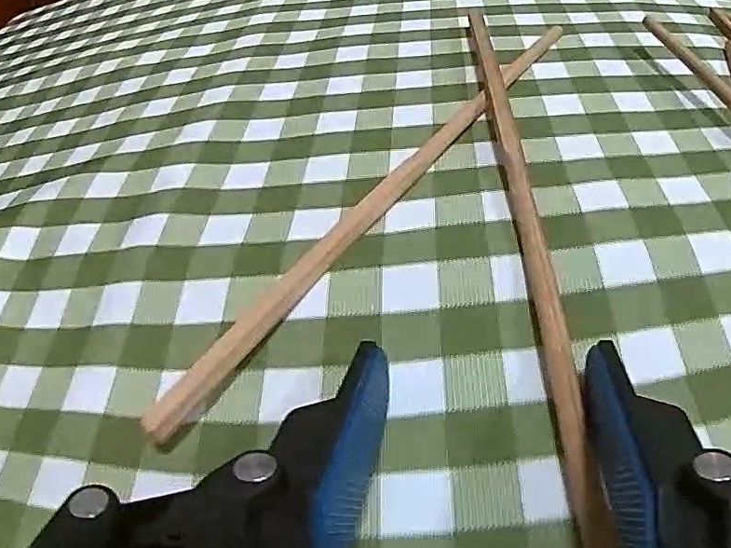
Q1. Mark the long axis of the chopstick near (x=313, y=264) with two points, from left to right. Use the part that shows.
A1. (x=149, y=435) and (x=488, y=98)

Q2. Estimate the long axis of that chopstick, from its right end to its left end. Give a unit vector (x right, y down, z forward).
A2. x=-0.59, y=0.63, z=-0.50

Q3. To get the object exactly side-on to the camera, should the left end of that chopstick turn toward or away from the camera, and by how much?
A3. Turn it away from the camera by 33 degrees

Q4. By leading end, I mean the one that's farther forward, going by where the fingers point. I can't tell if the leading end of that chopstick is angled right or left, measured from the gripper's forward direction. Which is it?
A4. Right

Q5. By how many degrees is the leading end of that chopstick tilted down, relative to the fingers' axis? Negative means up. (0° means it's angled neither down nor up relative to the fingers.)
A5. -25

